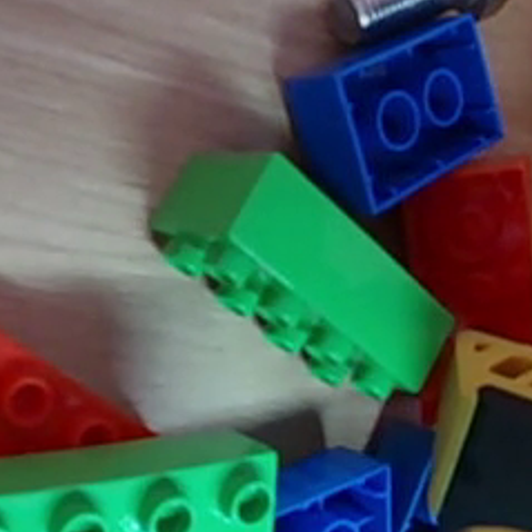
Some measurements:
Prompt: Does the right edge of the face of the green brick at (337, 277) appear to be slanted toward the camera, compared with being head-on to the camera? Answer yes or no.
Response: no

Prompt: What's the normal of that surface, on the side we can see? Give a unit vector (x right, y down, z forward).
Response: x=0.56, y=0.12, z=-0.82

